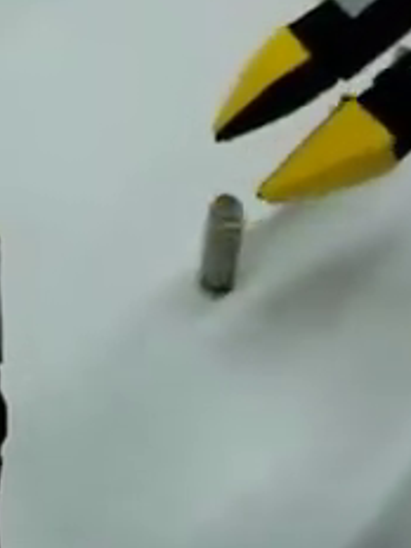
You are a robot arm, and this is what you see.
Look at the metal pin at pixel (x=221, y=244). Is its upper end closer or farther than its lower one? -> closer
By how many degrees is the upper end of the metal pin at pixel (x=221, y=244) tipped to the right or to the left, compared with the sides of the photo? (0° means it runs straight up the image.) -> right by 8 degrees
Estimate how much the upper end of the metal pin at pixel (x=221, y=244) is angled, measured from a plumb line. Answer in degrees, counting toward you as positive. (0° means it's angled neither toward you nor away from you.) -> -1
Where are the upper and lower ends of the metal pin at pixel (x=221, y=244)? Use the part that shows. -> (x=228, y=195) and (x=214, y=294)
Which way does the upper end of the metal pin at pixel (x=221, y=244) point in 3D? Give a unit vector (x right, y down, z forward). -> [0.07, -0.57, -0.82]
